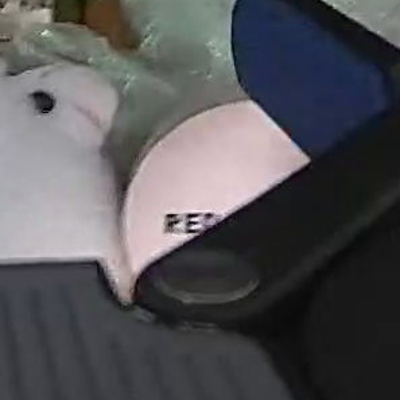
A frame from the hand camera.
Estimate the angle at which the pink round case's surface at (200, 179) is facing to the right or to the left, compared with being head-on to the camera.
to the right by 4 degrees

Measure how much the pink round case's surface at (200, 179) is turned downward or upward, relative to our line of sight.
downward by 6 degrees

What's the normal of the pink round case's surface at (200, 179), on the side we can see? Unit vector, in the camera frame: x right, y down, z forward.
x=0.06, y=0.13, z=-0.99

